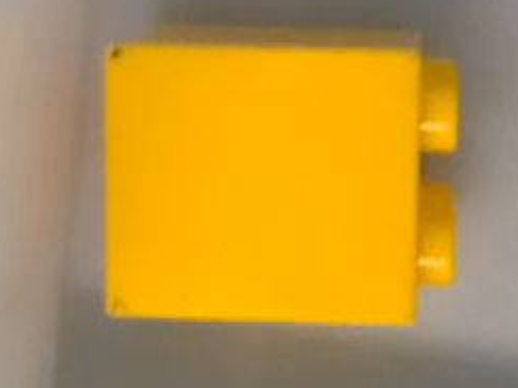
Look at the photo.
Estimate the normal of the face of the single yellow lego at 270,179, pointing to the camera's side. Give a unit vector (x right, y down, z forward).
[-0.08, 0.18, -0.98]
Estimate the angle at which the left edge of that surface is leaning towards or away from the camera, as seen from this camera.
4° away
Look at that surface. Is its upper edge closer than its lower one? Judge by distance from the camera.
Yes
